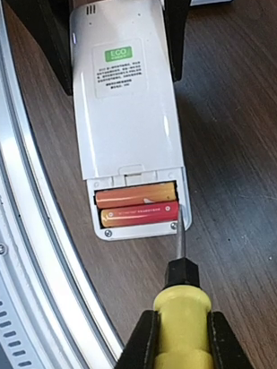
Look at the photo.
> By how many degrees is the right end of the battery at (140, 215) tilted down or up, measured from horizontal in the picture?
Up by 6 degrees
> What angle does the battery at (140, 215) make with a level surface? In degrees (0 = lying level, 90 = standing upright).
2 degrees
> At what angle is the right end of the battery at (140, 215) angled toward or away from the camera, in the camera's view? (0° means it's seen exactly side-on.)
Toward the camera by 12 degrees
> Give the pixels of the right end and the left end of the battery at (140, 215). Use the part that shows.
(179, 211) and (101, 218)
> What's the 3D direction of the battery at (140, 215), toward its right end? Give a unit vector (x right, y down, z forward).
[0.97, -0.11, -0.19]
